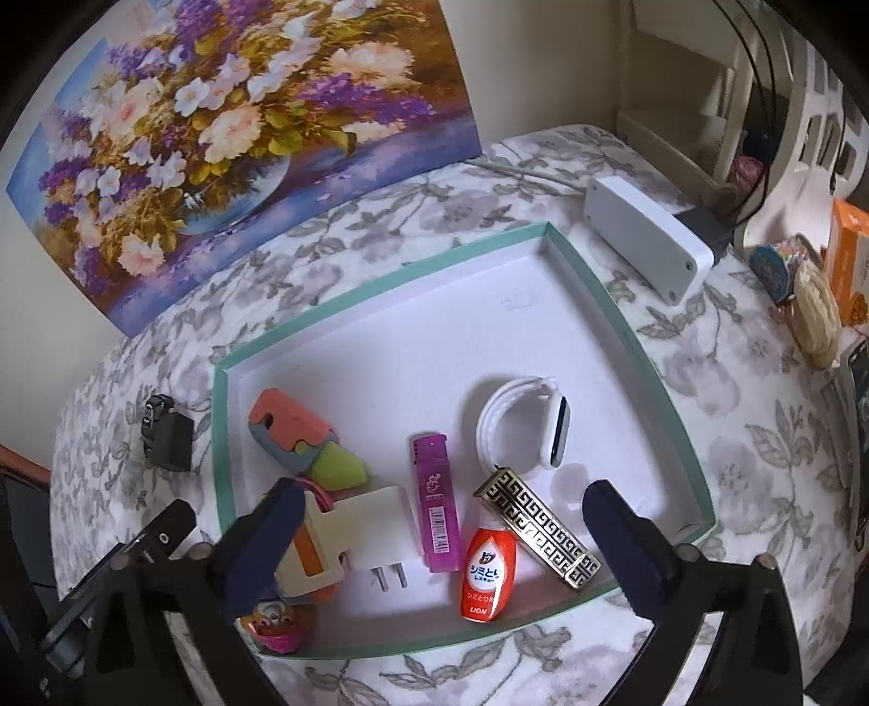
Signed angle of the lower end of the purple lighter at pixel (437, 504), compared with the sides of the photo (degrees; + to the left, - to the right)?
-6
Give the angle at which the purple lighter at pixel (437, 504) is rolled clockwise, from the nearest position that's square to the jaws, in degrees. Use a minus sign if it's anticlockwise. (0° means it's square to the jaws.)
-8
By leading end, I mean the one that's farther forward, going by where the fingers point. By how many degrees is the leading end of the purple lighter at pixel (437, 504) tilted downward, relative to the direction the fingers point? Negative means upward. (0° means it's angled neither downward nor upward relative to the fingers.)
-50
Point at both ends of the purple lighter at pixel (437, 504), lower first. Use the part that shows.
(444, 572) and (430, 435)
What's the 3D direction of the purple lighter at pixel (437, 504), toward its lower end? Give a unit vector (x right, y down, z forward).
[0.09, 0.86, -0.49]
